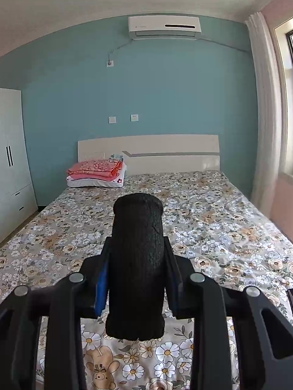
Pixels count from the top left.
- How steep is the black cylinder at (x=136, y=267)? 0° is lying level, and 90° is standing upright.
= 39°
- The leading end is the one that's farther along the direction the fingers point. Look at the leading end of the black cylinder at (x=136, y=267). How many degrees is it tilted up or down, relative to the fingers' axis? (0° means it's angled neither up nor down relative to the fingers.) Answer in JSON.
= {"direction": "up", "degrees": 44}
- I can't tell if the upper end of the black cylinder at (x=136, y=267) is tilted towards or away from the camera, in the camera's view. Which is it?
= away
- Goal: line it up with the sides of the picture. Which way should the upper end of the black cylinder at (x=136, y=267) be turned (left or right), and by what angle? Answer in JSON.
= {"turn": "none", "degrees": 0}
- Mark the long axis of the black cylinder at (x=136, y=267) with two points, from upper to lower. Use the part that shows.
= (x=137, y=193) and (x=136, y=340)
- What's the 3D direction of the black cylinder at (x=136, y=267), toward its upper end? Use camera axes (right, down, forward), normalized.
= x=-0.02, y=-0.86, z=0.51
